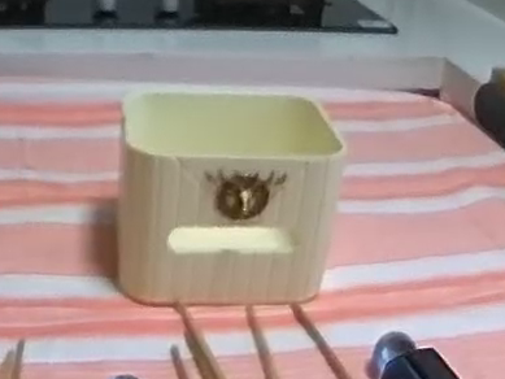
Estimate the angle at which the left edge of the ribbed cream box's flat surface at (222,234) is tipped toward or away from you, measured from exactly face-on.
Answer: 10 deg toward
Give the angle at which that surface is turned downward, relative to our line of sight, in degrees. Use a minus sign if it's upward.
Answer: 31
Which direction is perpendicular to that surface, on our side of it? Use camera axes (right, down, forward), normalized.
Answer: x=0.18, y=0.47, z=-0.87
